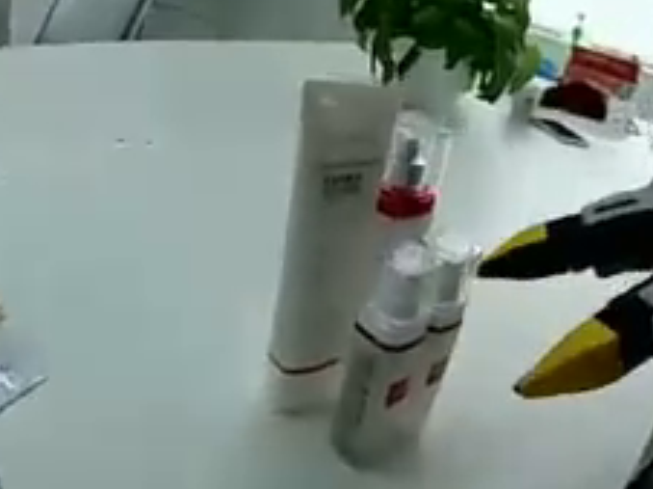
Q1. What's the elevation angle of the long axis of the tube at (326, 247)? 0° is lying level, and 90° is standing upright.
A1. 87 degrees

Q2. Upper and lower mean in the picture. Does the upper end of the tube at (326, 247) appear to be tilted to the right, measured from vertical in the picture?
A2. yes

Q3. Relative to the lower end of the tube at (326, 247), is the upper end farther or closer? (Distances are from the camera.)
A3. closer

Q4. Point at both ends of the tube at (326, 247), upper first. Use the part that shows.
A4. (354, 81) and (298, 412)

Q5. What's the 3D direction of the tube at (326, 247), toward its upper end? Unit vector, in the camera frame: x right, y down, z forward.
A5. (0.15, -0.90, -0.42)

